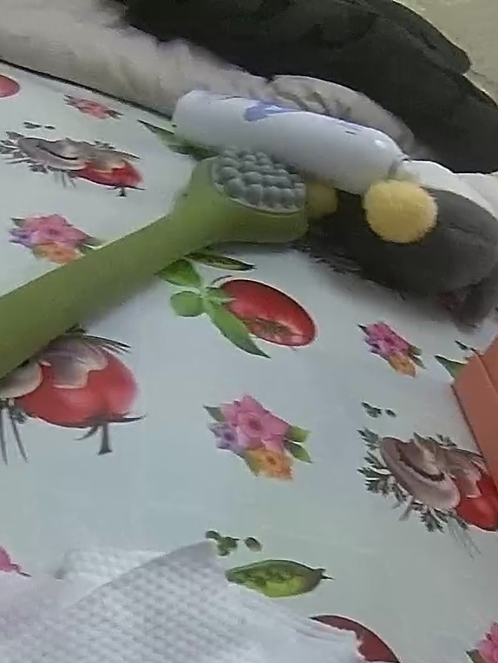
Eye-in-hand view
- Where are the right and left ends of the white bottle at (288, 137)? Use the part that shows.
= (399, 173) and (174, 109)
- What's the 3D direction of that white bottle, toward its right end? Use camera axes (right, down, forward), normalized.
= x=0.80, y=0.39, z=-0.45
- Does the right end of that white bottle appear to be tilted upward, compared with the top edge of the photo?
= No.
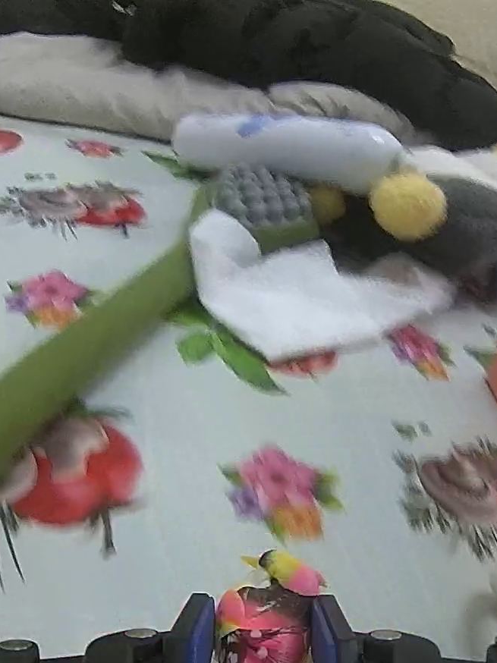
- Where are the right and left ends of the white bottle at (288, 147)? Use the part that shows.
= (402, 165) and (172, 137)
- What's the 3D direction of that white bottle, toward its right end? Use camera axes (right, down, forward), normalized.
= x=0.81, y=0.27, z=-0.52
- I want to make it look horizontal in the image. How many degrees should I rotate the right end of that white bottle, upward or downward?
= Turn it up by 7 degrees.
